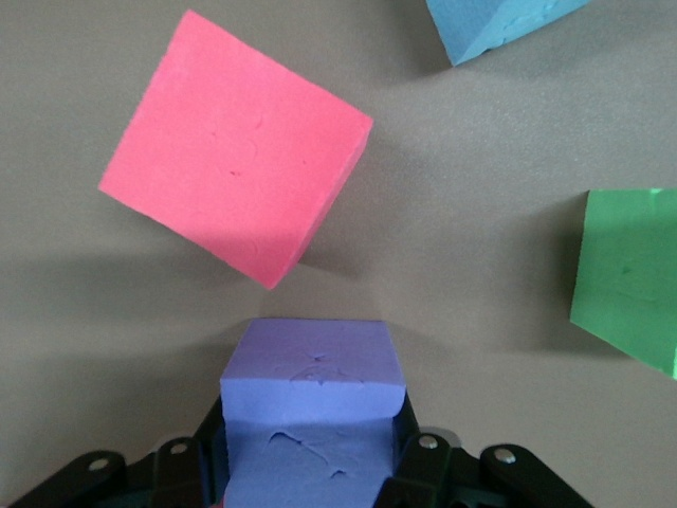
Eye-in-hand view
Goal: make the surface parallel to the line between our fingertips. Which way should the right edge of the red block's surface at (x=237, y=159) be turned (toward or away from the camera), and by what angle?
Turn it 1° away from the camera.
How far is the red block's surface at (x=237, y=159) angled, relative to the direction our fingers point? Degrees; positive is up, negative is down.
-1
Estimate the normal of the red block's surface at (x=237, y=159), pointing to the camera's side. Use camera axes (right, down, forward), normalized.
(-0.02, 0.13, -0.99)
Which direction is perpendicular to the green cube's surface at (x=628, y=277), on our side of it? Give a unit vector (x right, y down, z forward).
(-0.99, -0.09, 0.05)
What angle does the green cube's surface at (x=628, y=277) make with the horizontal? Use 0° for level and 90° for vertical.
88°.
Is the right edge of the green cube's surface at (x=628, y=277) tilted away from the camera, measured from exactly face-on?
No.
